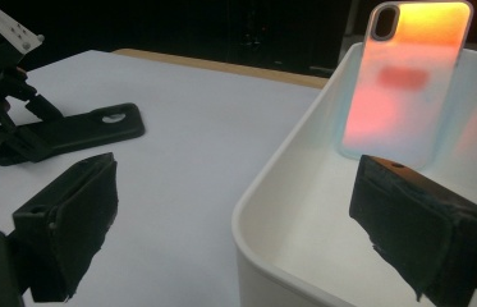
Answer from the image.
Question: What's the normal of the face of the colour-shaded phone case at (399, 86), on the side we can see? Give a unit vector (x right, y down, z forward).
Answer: (-0.22, 0.10, -0.97)

